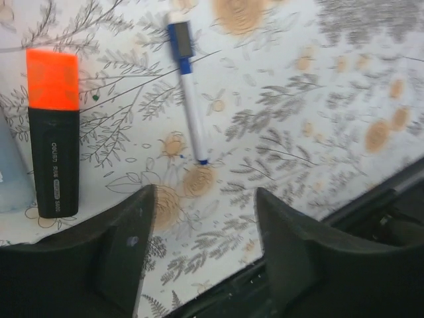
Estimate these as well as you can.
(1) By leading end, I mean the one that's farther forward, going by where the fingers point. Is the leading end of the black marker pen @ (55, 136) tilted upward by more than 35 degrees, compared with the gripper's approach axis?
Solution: Yes.
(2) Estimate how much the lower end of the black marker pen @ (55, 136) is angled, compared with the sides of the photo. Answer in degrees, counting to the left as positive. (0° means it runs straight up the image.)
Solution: -4
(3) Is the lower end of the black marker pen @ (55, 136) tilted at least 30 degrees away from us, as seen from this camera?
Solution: No.
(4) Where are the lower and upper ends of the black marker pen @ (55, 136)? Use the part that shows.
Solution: (61, 217) and (50, 50)
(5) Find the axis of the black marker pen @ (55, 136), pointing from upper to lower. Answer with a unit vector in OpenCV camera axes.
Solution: (-0.11, 0.95, 0.28)
